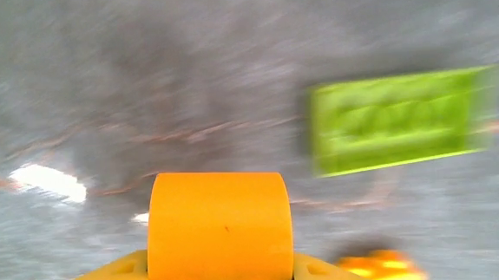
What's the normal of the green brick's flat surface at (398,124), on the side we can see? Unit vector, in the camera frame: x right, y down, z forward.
(0.27, 0.24, -0.93)
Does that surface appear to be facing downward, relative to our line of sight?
yes
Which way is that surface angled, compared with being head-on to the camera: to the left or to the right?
right
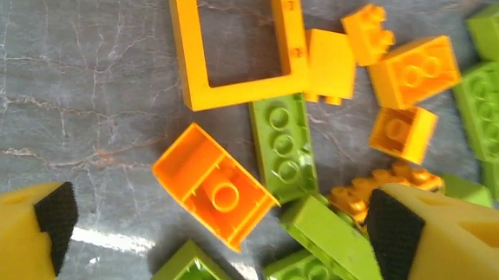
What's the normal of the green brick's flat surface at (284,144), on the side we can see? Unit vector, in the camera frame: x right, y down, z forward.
(0.33, 0.21, -0.92)
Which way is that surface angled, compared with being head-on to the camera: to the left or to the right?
right
